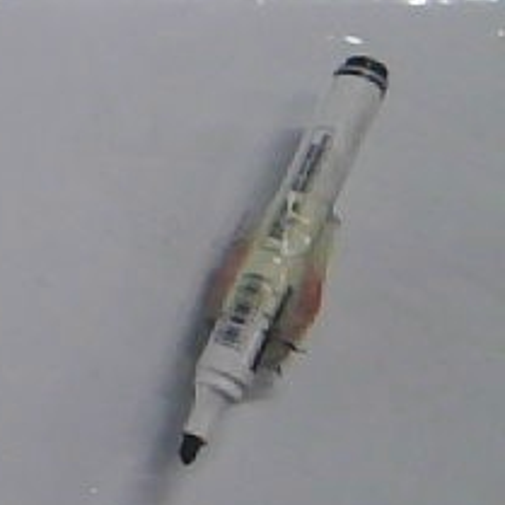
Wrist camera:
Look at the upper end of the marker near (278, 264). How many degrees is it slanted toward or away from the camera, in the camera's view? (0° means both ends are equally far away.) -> 29 degrees away
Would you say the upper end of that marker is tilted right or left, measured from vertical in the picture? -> right
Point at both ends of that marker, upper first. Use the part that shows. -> (370, 58) and (190, 465)
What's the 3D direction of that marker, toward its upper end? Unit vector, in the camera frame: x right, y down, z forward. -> (0.35, -0.81, 0.47)
